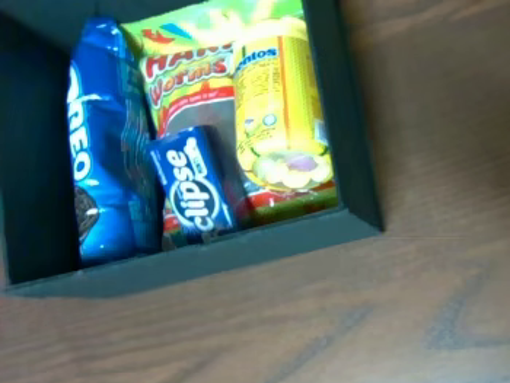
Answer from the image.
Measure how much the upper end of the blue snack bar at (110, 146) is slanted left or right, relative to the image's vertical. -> 4° left
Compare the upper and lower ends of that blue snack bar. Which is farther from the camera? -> upper
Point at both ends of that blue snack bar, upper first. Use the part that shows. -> (100, 17) and (118, 263)
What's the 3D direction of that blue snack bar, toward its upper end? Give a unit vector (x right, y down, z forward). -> (-0.08, -0.93, 0.36)
